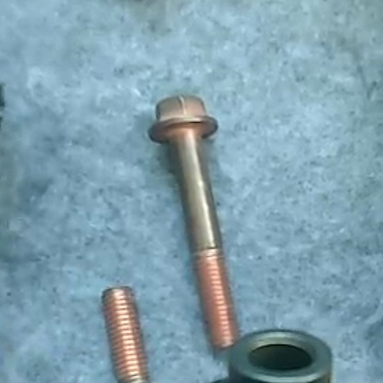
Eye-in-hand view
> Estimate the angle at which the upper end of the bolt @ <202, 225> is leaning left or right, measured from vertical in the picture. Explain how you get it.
Ends: upper <176, 96>; lower <226, 348>
Result: left by 11°
